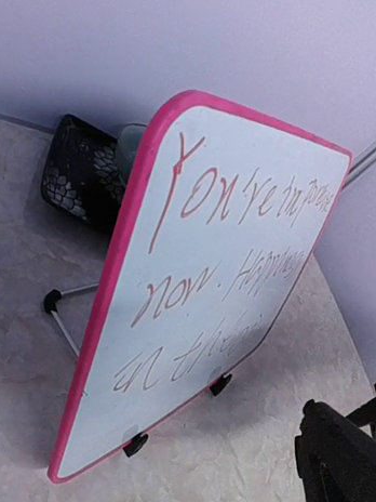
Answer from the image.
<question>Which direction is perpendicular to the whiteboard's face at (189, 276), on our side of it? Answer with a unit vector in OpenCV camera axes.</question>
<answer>(0.75, 0.49, -0.44)</answer>
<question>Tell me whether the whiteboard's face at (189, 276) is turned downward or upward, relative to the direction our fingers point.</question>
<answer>down</answer>
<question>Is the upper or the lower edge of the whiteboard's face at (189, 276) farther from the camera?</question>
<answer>lower</answer>
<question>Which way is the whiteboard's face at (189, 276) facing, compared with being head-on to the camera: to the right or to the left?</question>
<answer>right</answer>
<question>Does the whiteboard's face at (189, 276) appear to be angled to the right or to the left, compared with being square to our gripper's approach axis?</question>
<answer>right</answer>
